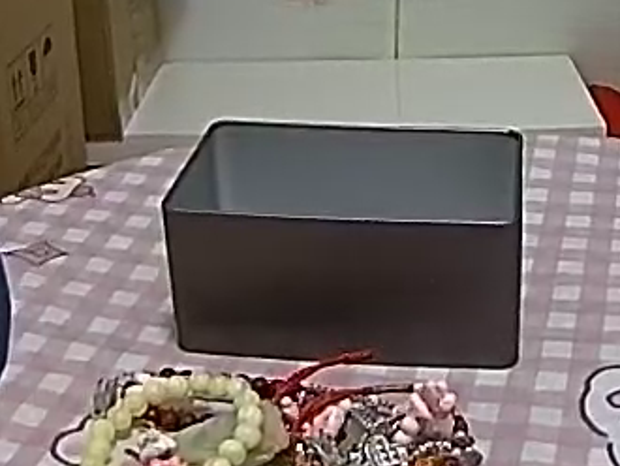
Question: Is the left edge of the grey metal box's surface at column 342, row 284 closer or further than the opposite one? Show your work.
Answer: Normal (right, down, forward): [-0.16, 0.44, -0.88]
Result: further

